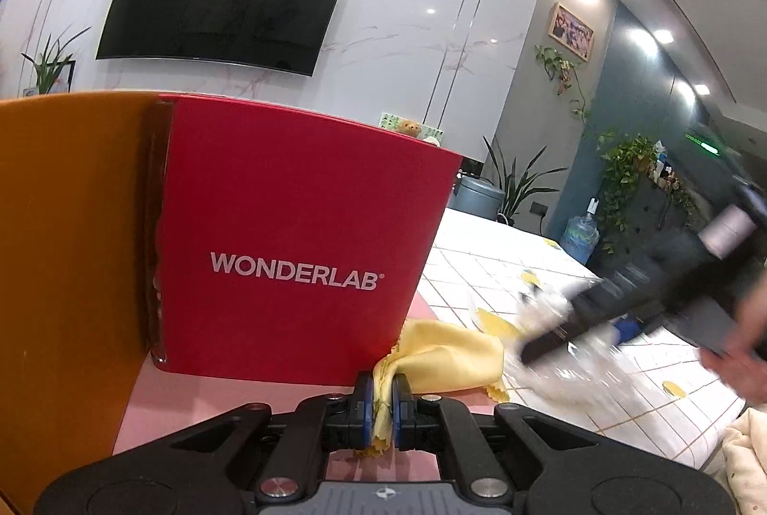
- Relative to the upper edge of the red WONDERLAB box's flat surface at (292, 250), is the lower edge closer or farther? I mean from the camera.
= farther
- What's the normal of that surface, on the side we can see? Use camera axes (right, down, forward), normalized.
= x=0.28, y=0.46, z=-0.85
